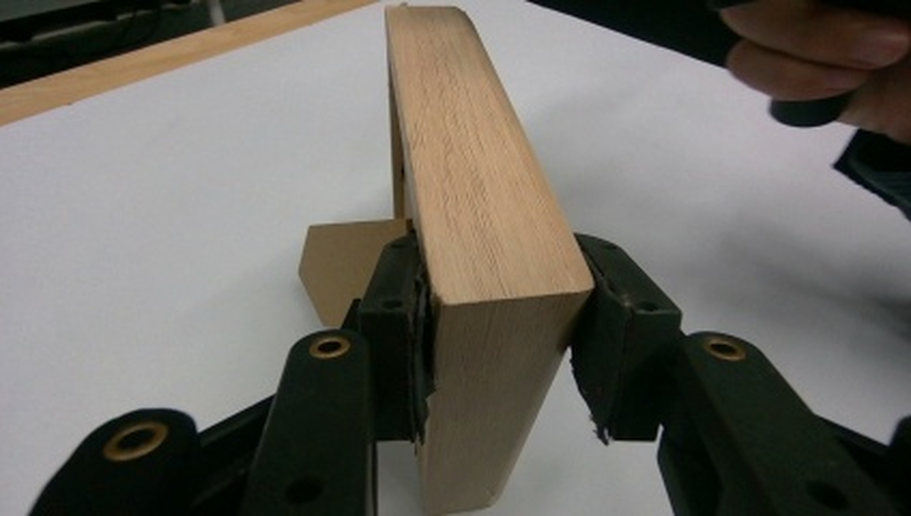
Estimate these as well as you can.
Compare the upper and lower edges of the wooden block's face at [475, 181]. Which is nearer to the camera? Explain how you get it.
Normal (right, down, forward): x=0.03, y=-0.66, z=-0.75
Result: Lower
